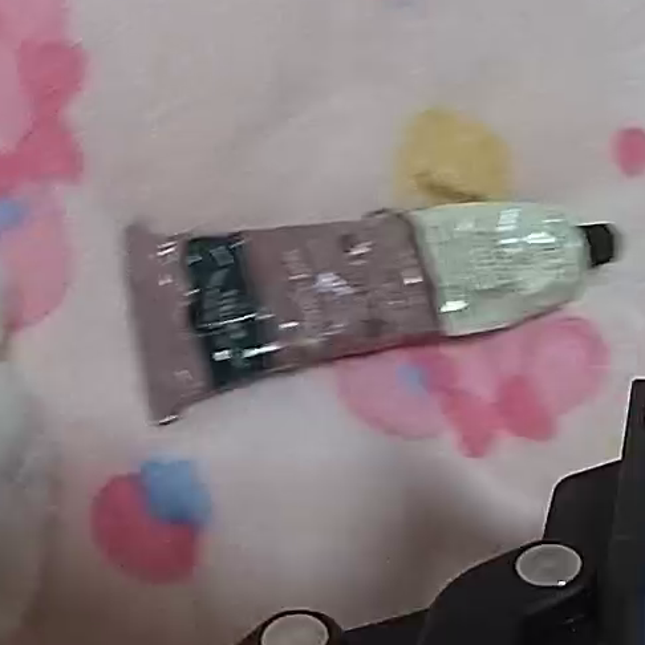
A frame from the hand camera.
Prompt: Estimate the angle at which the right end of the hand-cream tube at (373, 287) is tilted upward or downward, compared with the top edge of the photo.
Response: 11° upward.

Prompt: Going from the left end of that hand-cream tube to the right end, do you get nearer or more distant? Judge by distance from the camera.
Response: More distant.

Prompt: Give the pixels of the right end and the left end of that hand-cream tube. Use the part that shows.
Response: (616, 239) and (133, 333)

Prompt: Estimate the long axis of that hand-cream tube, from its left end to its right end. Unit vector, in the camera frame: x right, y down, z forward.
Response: x=0.93, y=-0.20, z=0.32

